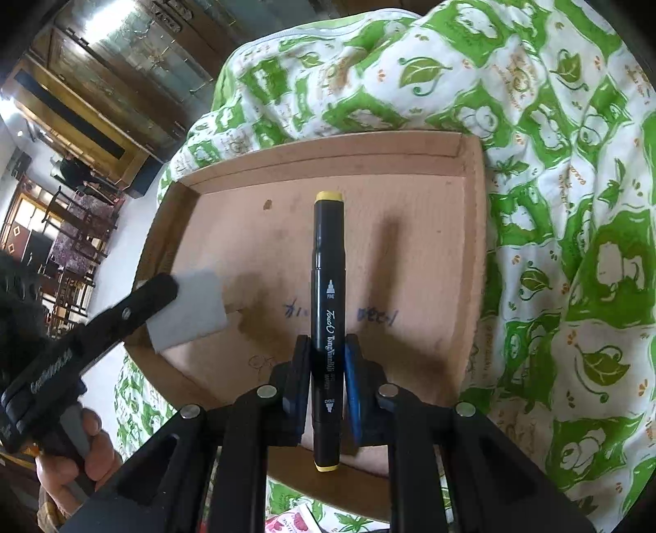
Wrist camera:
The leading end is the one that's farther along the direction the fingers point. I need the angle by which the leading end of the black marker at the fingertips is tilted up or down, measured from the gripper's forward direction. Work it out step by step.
Ends: upper <331, 191>; lower <325, 471>
Axis, lower to upper (right, down, forward): [0.02, -0.99, 0.11]
Fingers: [-0.01, -0.22, 0.97]
Result: 71° up

